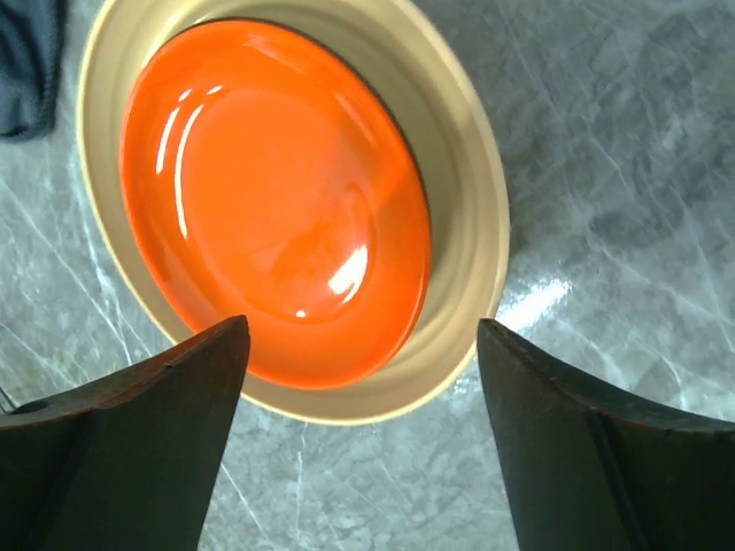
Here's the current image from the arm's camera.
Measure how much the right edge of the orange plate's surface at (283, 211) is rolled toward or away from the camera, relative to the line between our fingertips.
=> Toward by 25°
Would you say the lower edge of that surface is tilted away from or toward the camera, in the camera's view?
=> Away
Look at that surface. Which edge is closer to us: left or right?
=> Right
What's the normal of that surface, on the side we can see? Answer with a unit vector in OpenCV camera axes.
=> x=-0.45, y=0.39, z=-0.81
